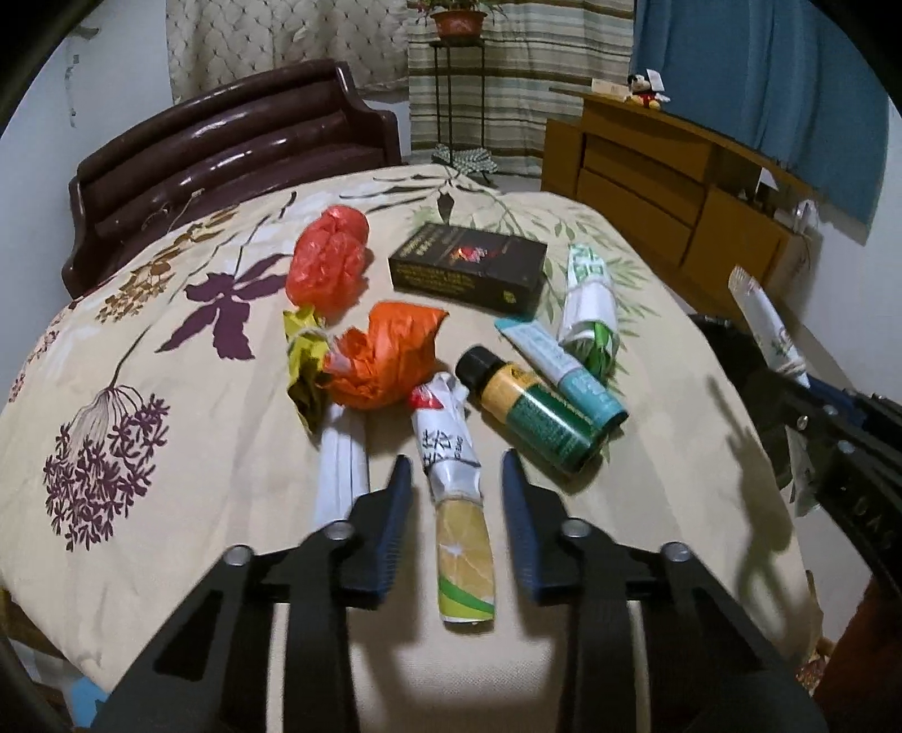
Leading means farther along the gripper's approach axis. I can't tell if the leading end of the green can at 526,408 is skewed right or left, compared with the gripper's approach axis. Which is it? left
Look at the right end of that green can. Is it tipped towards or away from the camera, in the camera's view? towards the camera
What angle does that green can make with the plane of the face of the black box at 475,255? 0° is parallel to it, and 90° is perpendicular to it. 1°
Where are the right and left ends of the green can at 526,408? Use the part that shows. 590,462 and 462,355
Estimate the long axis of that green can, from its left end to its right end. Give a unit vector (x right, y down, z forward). x=0.64, y=0.56, z=-0.53
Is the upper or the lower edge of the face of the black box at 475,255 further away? the upper edge
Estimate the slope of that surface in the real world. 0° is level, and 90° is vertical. 2°
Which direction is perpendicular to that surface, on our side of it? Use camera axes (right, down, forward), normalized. x=-0.04, y=-0.65, z=-0.76
